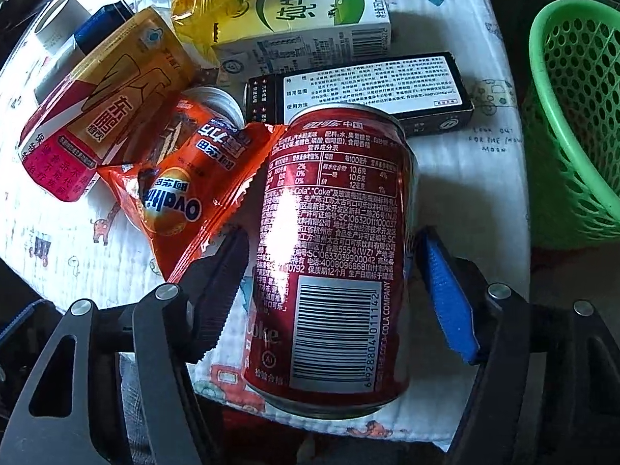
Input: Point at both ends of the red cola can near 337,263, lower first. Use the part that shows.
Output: 324,419 and 346,103
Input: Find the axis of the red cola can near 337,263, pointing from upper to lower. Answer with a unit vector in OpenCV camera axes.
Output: x=-0.09, y=0.98, z=-0.19
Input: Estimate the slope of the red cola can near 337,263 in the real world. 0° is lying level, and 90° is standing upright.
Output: 1°
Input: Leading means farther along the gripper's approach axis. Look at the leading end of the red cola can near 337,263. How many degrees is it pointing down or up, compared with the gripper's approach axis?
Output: up by 49°
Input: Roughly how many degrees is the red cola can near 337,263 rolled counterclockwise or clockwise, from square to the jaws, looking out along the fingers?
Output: clockwise by 5°
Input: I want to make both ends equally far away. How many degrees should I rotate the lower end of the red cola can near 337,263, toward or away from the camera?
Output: turn it away from the camera by 7°
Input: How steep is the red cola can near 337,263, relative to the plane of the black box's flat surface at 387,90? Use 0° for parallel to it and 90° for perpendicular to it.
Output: 0°
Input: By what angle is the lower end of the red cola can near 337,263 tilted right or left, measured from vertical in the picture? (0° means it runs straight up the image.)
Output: left by 4°
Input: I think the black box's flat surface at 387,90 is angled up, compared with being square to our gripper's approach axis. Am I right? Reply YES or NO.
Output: YES
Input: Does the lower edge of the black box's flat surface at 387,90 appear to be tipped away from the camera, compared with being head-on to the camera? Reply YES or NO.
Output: NO
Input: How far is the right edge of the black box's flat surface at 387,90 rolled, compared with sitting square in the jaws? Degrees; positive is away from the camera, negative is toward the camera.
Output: -10
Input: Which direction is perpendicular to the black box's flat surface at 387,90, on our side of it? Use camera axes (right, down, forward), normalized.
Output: x=-0.22, y=-0.20, z=-0.96
